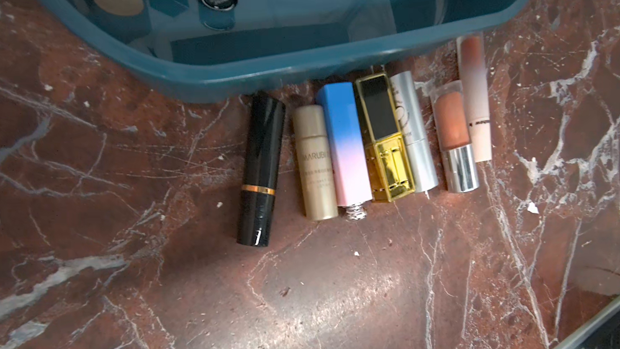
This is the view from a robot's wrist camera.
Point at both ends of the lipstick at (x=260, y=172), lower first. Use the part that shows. (x=251, y=245) and (x=269, y=94)
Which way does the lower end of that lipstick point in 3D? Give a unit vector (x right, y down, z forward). (-0.12, 0.97, -0.19)
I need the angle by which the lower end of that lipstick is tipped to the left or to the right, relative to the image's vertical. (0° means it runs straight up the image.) 6° left
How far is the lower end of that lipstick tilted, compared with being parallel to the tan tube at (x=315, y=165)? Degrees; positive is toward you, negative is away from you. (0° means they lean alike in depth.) 5
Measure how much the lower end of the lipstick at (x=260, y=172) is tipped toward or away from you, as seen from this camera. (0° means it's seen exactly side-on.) 11° toward
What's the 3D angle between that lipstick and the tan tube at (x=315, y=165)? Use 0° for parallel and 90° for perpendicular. 17°
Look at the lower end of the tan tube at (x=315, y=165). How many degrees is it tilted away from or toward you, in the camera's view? 5° toward
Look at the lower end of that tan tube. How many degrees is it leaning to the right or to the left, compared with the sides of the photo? 8° right
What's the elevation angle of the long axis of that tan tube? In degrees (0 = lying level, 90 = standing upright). 0°
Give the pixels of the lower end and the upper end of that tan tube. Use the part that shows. (x=323, y=219) and (x=307, y=106)
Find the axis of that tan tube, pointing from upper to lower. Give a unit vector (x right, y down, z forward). (0.15, 0.99, -0.06)
